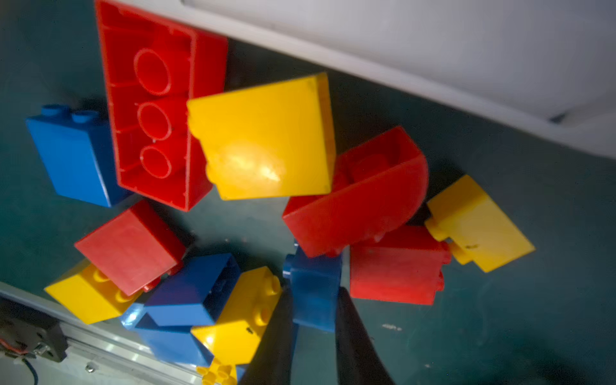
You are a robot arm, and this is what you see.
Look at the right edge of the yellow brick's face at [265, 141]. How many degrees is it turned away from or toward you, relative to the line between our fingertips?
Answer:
10 degrees toward.
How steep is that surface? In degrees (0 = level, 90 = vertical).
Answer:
2 degrees.
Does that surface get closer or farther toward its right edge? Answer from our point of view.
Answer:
Closer.
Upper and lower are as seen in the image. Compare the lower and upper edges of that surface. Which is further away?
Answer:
Lower.
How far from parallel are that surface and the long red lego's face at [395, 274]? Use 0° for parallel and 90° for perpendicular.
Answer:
3 degrees.
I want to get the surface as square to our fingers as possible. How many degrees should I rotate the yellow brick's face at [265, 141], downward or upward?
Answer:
Turn it 3 degrees down.
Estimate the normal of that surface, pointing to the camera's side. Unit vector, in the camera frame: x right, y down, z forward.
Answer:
(-0.16, 0.45, -0.88)
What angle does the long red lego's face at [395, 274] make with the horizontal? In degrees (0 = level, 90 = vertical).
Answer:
1 degree.
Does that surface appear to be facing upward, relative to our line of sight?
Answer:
No.
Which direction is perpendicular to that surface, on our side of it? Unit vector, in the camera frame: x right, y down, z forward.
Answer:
(-0.14, 0.49, -0.86)
